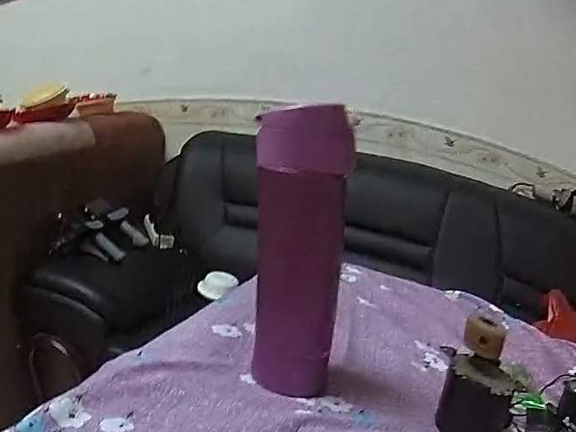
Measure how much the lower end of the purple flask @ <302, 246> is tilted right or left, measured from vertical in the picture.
3° left.
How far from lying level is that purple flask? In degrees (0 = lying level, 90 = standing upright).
89°.
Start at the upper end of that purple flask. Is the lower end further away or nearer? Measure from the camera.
Further away.
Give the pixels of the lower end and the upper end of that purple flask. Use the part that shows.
<288, 395> and <302, 99>
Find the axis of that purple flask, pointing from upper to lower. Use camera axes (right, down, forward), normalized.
x=-0.07, y=0.97, z=0.22
